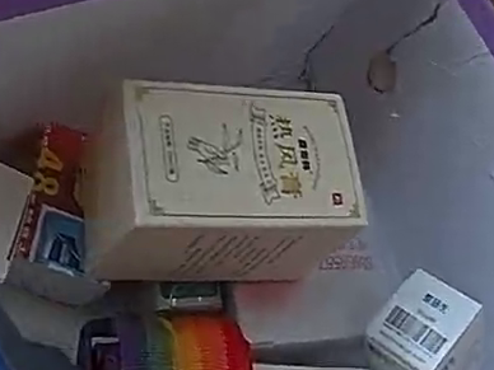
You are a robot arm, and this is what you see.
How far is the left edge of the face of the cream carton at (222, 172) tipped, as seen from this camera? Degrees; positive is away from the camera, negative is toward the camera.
-30
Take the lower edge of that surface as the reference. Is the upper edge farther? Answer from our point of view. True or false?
True.
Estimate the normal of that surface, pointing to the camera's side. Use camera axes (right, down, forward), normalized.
[0.48, -0.40, -0.78]
